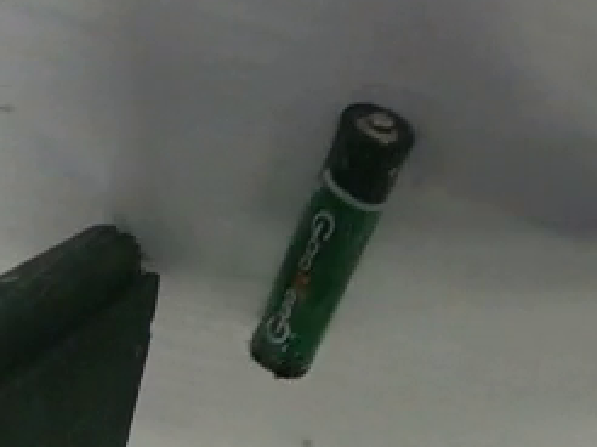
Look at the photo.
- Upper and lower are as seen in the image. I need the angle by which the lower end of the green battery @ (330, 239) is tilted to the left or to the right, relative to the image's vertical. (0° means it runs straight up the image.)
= 24 degrees left
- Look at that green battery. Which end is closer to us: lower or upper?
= Upper
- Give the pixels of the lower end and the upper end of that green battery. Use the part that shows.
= (271, 374) and (388, 109)
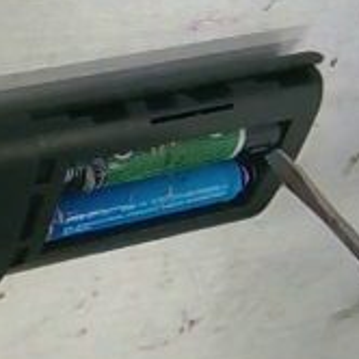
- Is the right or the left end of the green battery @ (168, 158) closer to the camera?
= Left
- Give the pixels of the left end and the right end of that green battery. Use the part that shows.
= (65, 180) and (280, 133)
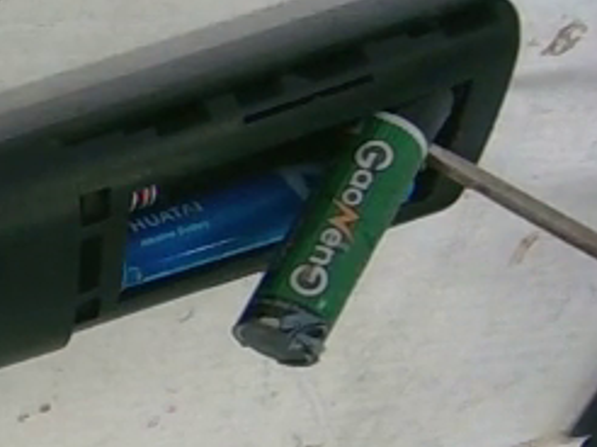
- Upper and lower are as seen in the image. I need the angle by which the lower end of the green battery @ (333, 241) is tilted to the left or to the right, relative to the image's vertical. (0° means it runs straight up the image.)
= 29 degrees left
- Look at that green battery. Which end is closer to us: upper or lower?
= Lower
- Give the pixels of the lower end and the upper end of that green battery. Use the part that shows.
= (268, 357) and (402, 117)
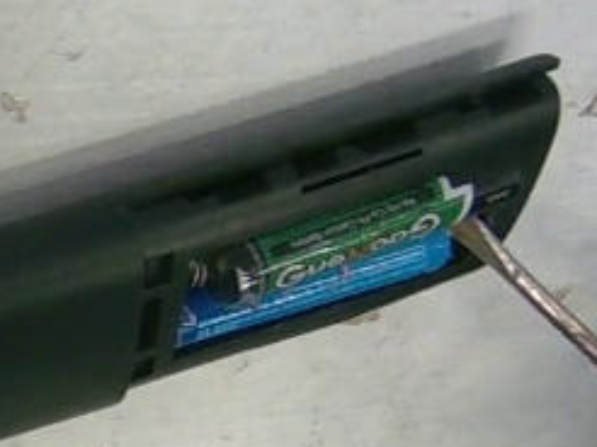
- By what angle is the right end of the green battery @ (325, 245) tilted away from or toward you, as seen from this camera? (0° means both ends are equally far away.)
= 33 degrees away
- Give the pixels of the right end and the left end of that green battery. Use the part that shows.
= (476, 196) and (193, 289)
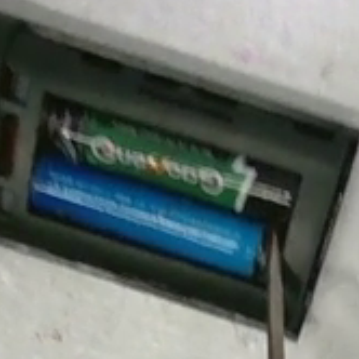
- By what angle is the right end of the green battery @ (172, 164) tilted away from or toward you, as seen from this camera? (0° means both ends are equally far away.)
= 9 degrees toward
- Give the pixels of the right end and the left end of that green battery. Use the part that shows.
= (293, 202) and (44, 124)
